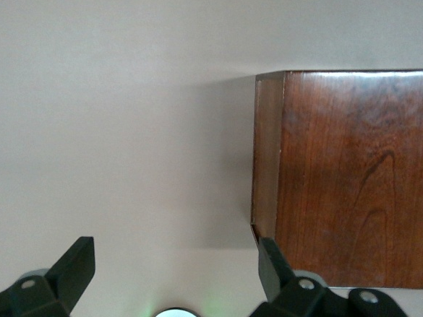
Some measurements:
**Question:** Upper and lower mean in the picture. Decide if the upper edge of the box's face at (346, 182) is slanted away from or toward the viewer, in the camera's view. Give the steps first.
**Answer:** Normal (right, down, forward): (0.03, 0.25, -0.97)
Result: toward

